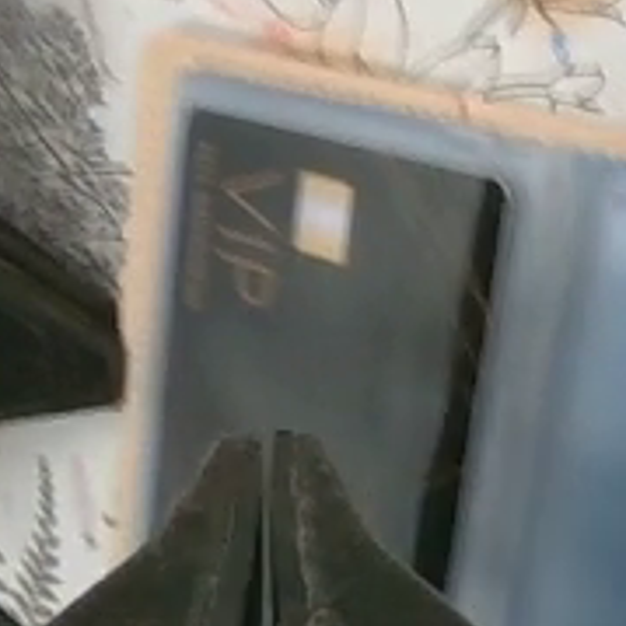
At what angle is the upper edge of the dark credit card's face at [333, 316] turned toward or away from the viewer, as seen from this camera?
toward the viewer by 9 degrees
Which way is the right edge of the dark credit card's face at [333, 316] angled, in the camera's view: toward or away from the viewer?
toward the viewer
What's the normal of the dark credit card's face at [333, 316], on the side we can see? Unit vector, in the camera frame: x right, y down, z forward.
[-0.64, 0.13, -0.76]
